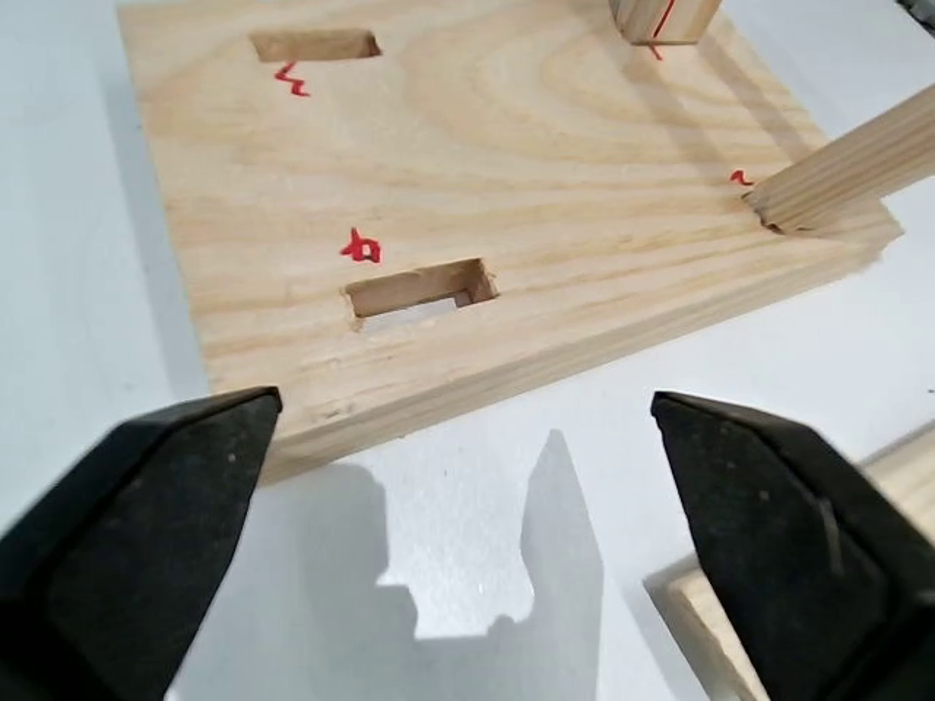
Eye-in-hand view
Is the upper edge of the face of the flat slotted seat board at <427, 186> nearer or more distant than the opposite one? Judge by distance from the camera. More distant.
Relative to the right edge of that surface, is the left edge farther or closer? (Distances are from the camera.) Closer.
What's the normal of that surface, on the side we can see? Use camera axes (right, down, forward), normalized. (0.20, -0.41, -0.89)
